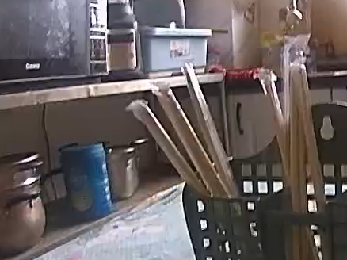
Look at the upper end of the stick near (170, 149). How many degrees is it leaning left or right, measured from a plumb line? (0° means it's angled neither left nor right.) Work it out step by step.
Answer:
Ends: upper (133, 100); lower (207, 198)
Axis, lower to upper (right, down, forward): (-0.57, -0.75, -0.33)
Up: (-0.11, -0.99, -0.09)
Result: Left by 30 deg
